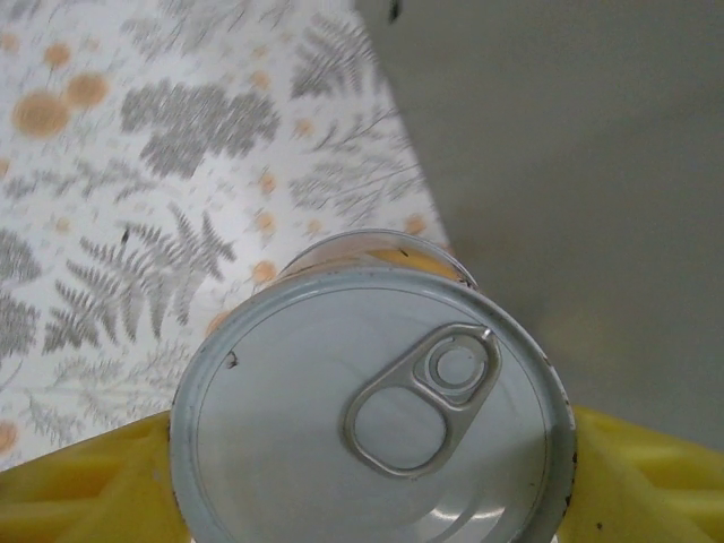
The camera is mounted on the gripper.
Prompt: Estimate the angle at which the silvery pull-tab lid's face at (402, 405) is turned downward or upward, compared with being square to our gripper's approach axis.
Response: Up by 19°

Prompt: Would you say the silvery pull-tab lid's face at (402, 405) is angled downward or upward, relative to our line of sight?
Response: Down

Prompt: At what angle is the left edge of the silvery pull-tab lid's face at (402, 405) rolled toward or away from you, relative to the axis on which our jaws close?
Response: Toward by 4°

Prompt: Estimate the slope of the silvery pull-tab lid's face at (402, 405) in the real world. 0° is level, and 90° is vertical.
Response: 17°

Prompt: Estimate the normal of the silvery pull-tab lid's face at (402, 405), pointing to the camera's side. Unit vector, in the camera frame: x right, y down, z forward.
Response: [0.05, 0.11, -0.99]

